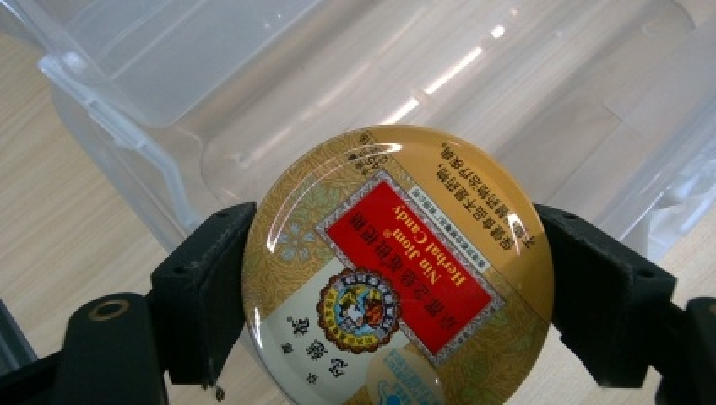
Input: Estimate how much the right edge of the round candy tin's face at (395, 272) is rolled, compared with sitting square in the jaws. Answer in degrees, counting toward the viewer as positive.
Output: 0
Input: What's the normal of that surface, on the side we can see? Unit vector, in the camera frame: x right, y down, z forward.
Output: (0.00, -0.11, -0.99)
